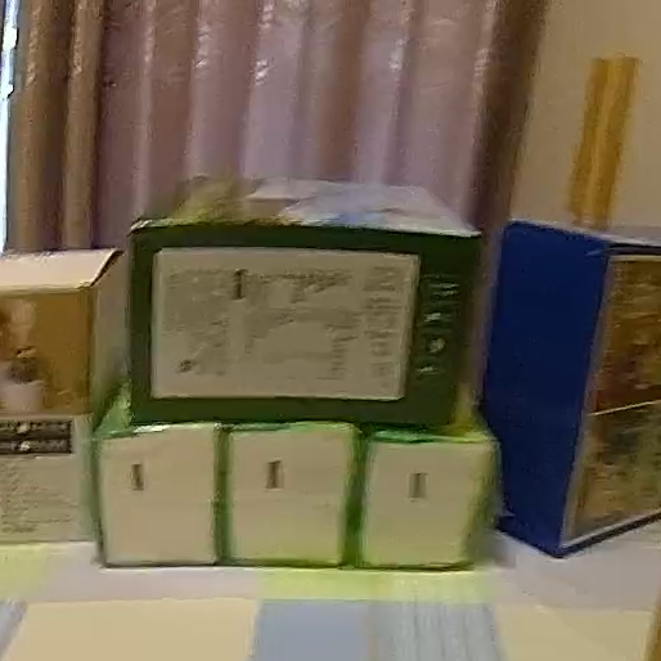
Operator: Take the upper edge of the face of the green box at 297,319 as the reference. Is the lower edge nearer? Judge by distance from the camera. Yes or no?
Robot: no
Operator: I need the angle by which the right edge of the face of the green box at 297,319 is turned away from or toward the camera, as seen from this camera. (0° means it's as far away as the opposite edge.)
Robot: 0°
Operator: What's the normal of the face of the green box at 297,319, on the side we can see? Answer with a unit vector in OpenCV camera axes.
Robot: [0.03, 0.23, -0.97]
